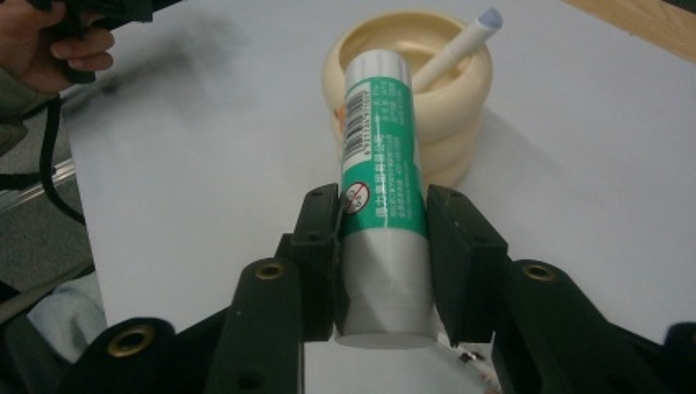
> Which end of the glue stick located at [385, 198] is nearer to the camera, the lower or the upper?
lower
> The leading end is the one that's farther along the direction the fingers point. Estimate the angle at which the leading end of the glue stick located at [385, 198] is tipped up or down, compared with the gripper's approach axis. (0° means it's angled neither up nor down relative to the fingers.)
43° up
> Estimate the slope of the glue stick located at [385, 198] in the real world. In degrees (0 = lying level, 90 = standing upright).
2°
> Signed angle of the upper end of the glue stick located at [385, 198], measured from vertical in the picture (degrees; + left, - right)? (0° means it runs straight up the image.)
2
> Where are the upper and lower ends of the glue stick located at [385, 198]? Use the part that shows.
[379, 49] and [390, 347]
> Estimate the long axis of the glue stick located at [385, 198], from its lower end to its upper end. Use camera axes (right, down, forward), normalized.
(0.02, -0.87, 0.49)
